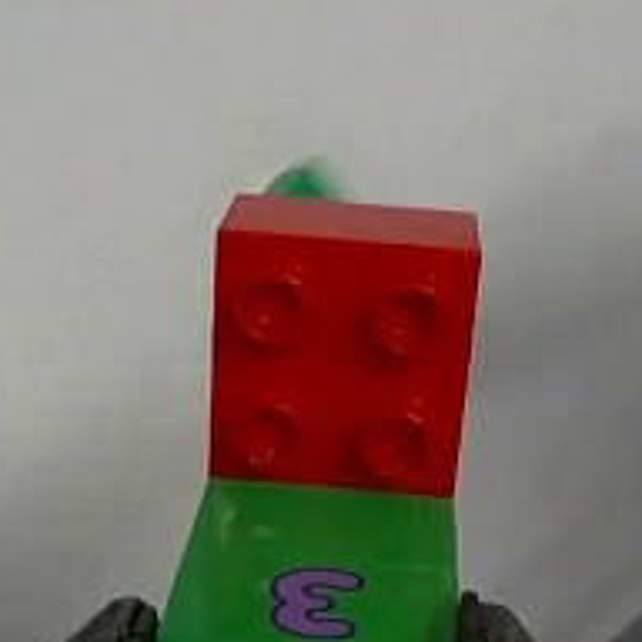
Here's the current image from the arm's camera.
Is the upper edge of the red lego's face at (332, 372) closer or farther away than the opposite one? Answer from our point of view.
Closer
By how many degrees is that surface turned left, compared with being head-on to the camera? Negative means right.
1
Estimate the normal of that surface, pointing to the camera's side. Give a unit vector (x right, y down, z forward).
x=-0.03, y=0.24, z=-0.97
